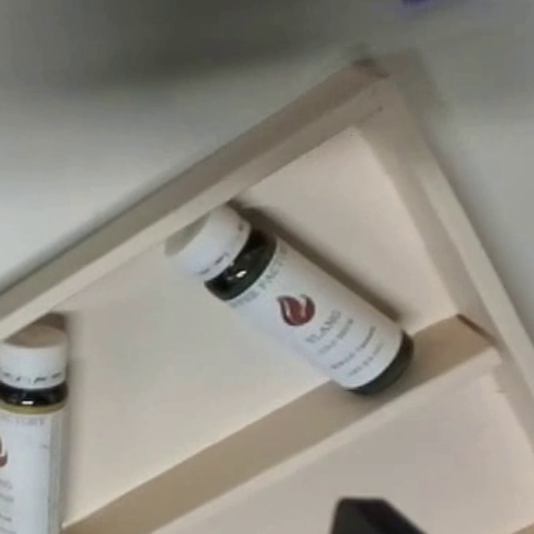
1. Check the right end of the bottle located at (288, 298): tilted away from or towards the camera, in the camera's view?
away
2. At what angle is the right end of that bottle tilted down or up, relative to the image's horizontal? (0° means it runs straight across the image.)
down by 36 degrees
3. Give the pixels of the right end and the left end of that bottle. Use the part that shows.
(398, 378) and (184, 222)
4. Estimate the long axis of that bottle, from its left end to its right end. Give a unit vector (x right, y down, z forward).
(0.72, 0.57, 0.39)
